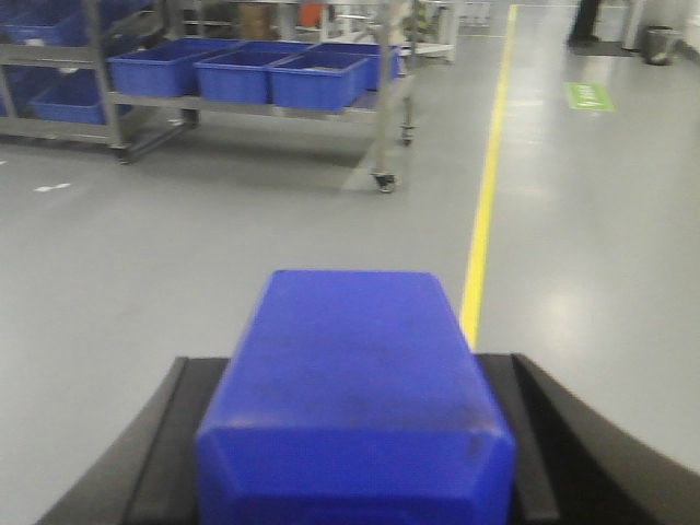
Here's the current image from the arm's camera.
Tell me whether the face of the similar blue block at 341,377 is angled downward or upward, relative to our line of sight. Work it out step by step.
Normal (right, down, forward): (0.00, -0.92, -0.40)
Result: upward

